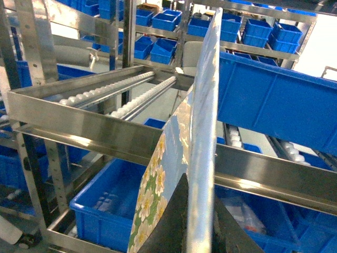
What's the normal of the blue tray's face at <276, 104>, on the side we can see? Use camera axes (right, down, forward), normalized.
(-0.21, 0.43, -0.88)
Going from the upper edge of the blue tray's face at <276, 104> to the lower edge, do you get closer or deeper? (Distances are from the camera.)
Deeper.
